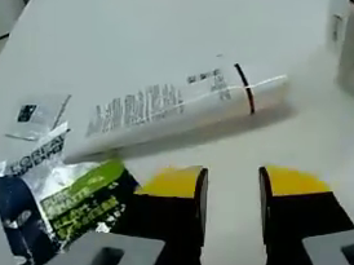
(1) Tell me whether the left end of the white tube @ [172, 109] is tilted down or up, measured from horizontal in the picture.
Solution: down
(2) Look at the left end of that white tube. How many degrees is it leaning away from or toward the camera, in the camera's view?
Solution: away from the camera by 11 deg
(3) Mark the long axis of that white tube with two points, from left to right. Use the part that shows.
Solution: [58, 139] and [285, 74]
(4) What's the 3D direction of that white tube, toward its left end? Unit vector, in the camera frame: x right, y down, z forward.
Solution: x=-0.95, y=0.28, z=0.16
